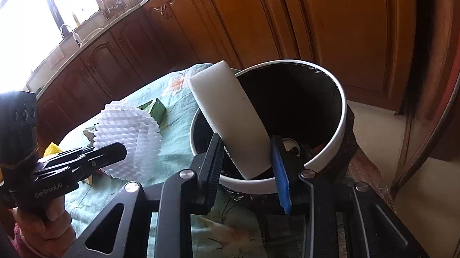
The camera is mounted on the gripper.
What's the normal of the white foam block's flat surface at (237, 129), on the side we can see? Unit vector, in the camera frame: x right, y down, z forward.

(-0.06, 0.17, -0.98)

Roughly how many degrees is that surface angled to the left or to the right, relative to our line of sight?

left by 1 degree

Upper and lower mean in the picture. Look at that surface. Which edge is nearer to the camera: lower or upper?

upper

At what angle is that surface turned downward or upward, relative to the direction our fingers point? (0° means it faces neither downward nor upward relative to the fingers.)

up by 16 degrees

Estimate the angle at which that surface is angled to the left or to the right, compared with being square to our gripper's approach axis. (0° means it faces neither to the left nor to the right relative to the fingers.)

right by 1 degree

